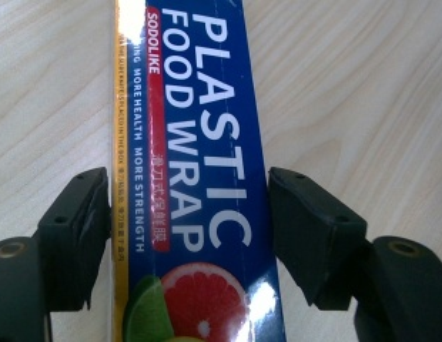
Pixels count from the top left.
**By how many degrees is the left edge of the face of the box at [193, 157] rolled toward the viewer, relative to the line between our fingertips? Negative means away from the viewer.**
11

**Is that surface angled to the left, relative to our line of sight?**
no

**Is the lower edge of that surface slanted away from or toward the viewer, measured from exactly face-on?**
toward the viewer

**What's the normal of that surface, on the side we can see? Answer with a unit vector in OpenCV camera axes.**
x=0.37, y=-0.30, z=-0.88

